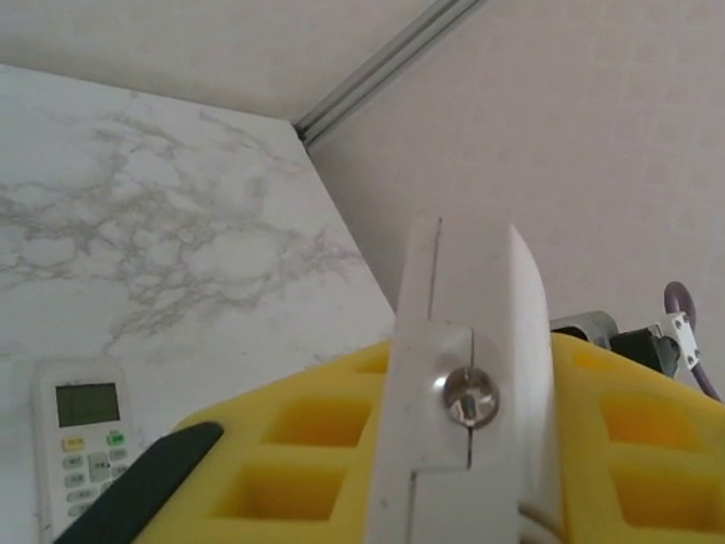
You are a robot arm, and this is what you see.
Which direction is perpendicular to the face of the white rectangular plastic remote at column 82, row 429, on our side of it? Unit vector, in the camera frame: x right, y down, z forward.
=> (0.69, -0.51, -0.52)
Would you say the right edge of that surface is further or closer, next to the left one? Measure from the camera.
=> Further.
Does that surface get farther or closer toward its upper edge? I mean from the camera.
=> Farther.
